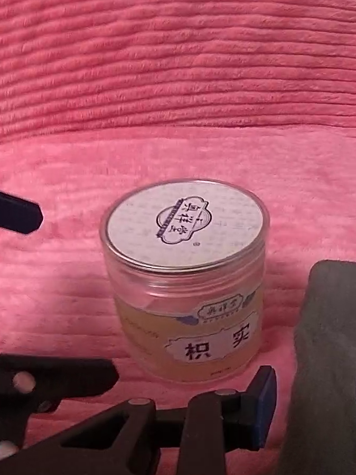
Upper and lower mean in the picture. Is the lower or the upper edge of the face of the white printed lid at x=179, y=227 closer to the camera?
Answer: The lower edge
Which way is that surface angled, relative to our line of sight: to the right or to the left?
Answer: To the left
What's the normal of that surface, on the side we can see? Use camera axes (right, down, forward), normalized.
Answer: (-0.16, -0.79, -0.59)
